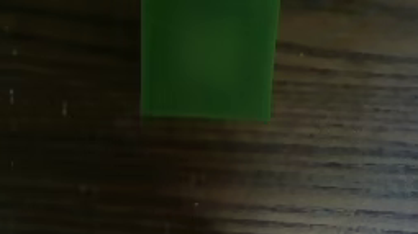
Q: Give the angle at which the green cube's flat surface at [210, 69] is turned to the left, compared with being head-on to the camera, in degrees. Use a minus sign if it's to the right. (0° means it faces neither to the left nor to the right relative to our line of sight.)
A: -2
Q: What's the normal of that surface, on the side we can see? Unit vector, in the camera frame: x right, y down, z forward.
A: [0.04, 0.10, -0.99]
